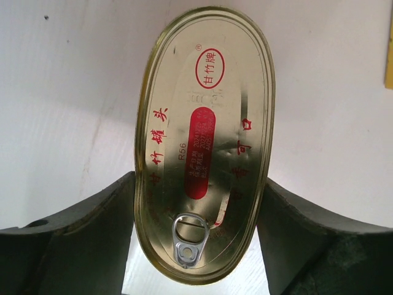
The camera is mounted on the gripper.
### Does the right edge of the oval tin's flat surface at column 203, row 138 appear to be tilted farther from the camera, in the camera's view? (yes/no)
No

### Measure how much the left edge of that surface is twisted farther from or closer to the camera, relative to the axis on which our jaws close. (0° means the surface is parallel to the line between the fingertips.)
10 deg farther

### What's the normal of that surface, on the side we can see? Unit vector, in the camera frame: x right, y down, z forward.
[-0.18, 0.15, -0.97]

